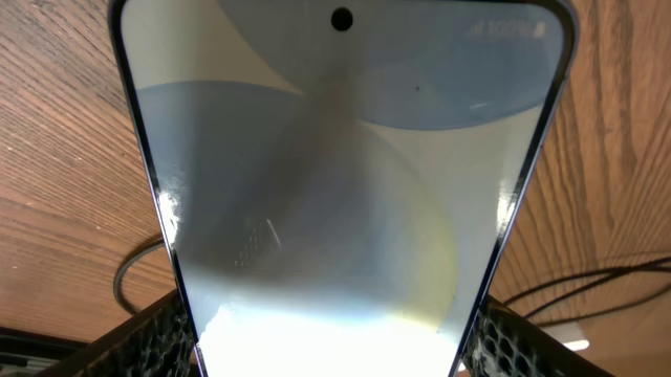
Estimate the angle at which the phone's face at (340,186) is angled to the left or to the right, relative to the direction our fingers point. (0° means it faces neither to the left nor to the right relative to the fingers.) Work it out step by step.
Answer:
Normal (right, down, forward): [-0.01, 0.46, -0.89]
Fingers: [0.01, -0.44, 0.90]
Result: 0°
